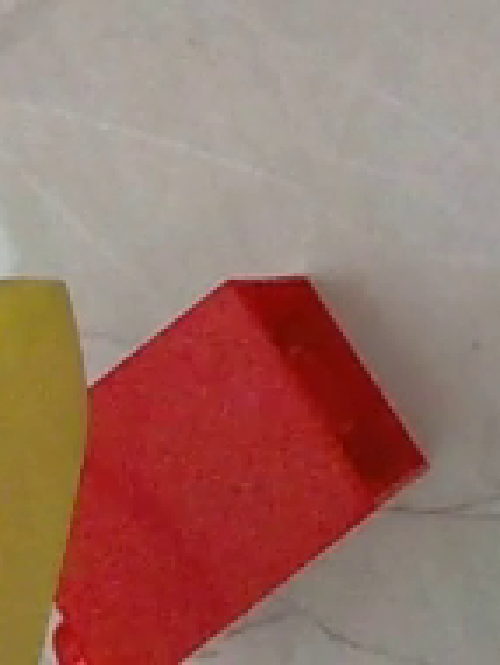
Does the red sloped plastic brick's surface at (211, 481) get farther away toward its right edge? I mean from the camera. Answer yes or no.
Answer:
no
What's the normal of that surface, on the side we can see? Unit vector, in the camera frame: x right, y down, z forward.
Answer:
(-0.33, 0.04, -0.94)
